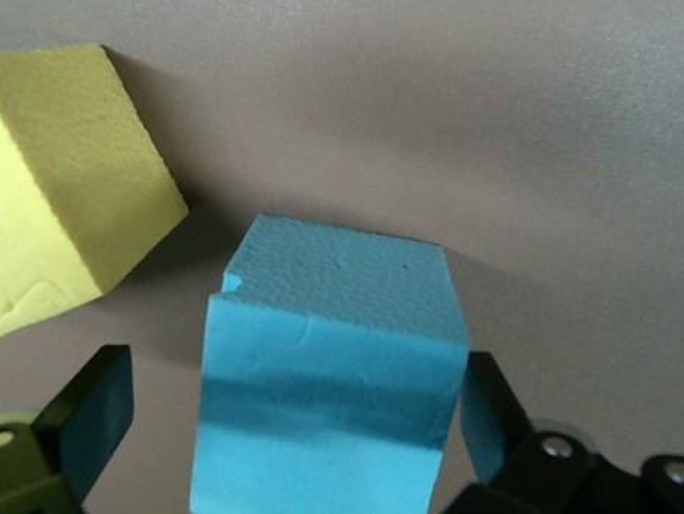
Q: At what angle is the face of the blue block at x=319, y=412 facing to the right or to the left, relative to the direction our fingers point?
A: To the left by 4 degrees
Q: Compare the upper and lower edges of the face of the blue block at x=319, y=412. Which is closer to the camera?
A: The upper edge
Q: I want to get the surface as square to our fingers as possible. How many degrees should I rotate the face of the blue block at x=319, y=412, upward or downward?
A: Turn it upward by 8 degrees
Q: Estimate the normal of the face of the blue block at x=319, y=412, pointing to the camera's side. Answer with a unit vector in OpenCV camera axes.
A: (-0.06, 0.38, -0.92)
